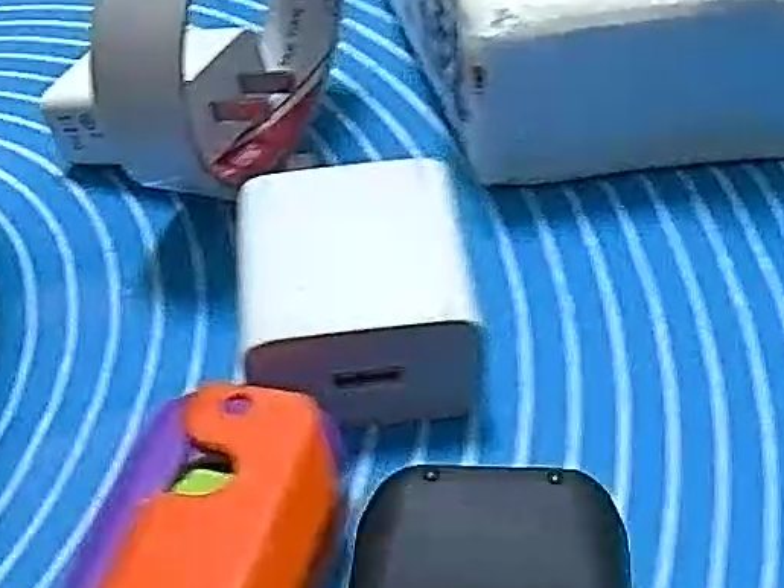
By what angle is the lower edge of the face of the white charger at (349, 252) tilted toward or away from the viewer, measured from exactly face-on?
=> Toward by 49 degrees
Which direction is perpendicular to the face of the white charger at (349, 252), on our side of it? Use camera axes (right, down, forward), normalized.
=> [-0.05, -0.72, -0.69]
